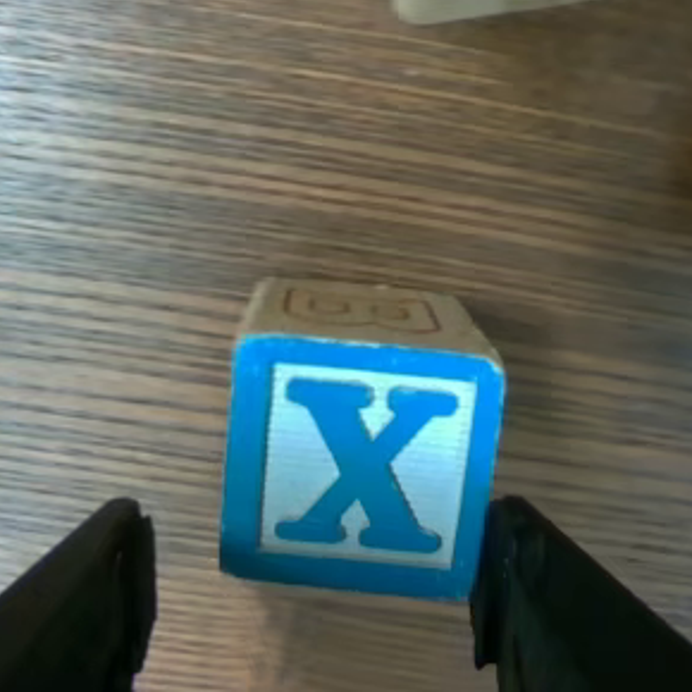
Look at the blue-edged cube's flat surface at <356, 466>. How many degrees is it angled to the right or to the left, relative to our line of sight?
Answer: Right by 5 degrees.
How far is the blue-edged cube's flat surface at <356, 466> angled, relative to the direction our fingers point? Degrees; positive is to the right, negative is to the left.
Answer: 3
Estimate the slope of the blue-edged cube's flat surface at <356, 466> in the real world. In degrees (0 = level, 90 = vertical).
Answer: 5 degrees.
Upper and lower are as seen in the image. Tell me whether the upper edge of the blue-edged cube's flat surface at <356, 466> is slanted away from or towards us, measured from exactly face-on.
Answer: Towards.
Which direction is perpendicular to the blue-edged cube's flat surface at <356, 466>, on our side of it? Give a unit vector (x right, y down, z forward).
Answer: (0.07, 0.33, -0.94)
